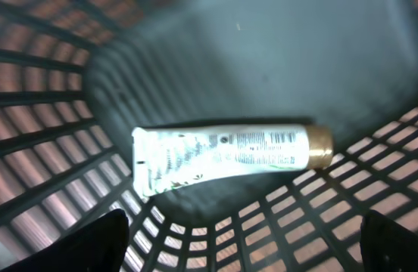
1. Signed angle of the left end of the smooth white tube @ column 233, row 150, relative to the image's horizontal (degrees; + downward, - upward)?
8
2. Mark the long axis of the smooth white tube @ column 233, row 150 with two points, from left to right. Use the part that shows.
column 131, row 163 and column 332, row 137
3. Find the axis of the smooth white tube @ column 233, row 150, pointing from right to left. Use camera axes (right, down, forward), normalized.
(-0.98, 0.13, 0.17)
